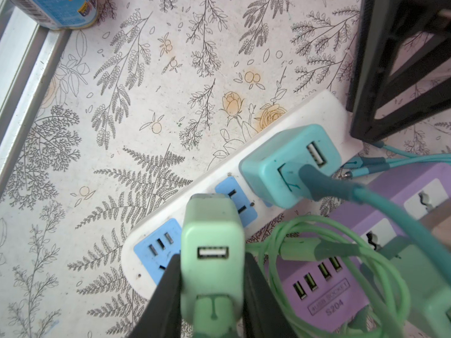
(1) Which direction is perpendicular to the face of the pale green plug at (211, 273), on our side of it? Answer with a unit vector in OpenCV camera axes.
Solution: x=0.13, y=0.06, z=-0.99
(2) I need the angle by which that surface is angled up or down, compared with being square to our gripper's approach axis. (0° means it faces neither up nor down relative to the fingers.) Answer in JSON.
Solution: {"direction": "up", "degrees": 28}
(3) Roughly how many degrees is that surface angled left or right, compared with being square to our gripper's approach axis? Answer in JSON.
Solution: {"direction": "right", "degrees": 4}
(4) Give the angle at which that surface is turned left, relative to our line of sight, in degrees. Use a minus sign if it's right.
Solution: -4
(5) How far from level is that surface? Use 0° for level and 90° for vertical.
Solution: 1°
